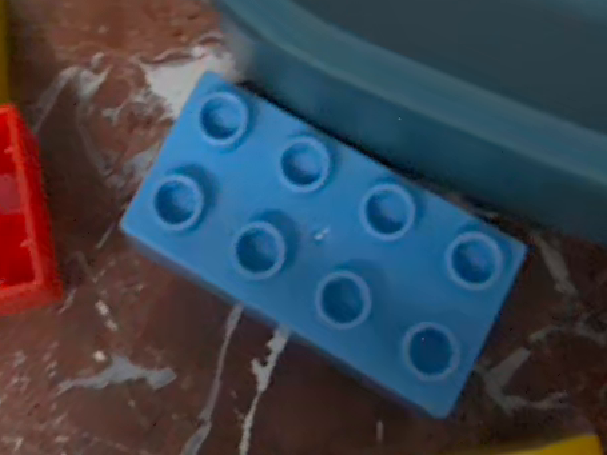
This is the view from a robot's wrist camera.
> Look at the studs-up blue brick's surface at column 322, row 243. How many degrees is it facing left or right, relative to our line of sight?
6° right.
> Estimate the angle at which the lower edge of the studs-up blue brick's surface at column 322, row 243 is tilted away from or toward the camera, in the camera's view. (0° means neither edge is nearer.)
10° toward.
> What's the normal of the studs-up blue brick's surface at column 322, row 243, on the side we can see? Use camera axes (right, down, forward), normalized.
x=0.09, y=-0.19, z=-0.98
